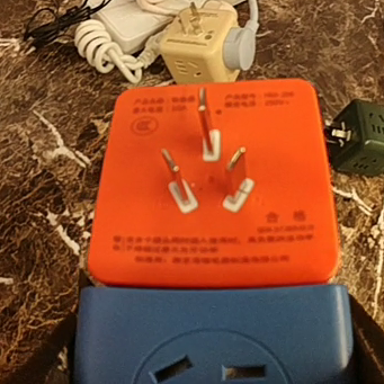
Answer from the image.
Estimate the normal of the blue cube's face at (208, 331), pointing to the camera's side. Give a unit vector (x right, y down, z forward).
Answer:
[-0.12, -0.44, -0.89]
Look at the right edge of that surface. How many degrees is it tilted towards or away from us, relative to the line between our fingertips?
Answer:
3° towards
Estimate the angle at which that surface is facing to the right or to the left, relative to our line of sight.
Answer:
5° left
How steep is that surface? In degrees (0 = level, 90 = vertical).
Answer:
21°
